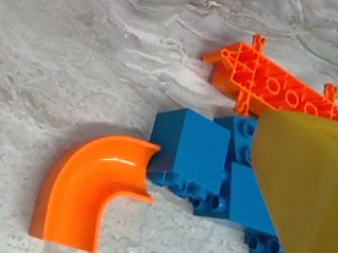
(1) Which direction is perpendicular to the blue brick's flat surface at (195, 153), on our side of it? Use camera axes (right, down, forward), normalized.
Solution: (0.53, -0.11, -0.84)
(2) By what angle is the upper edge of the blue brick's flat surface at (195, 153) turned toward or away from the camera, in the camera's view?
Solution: 5° away from the camera.
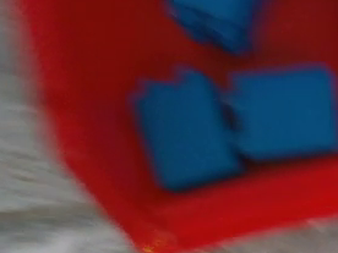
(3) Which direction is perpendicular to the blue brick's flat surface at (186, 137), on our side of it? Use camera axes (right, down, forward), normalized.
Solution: (-0.34, -0.22, -0.92)
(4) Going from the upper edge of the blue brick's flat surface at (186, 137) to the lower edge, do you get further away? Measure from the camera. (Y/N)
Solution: N
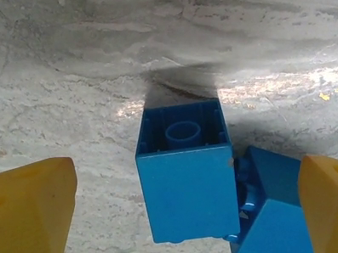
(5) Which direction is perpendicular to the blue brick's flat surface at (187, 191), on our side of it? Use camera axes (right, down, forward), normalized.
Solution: (-0.02, 0.51, -0.86)
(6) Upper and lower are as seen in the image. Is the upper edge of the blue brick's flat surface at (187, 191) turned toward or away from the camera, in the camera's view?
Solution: Toward the camera.
